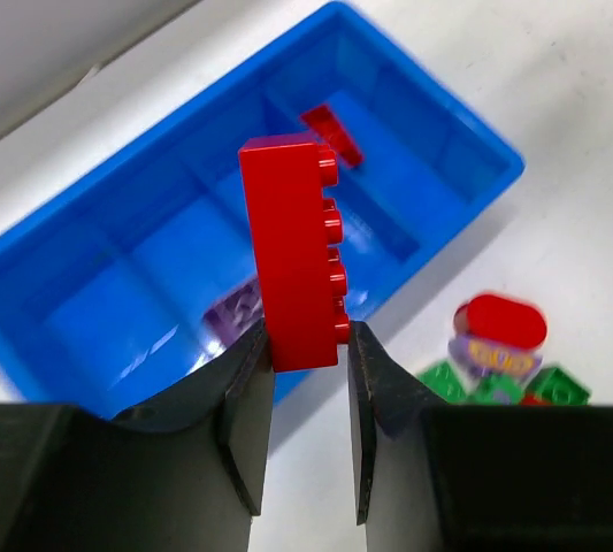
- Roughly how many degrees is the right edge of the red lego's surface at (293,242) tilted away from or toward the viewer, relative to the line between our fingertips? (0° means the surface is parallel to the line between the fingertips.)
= away by 6°
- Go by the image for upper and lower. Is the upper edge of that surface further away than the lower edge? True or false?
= false
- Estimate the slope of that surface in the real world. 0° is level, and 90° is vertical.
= 39°
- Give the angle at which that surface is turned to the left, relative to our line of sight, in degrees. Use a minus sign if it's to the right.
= -1
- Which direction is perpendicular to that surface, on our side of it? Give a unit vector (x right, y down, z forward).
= [0.04, 0.38, -0.92]
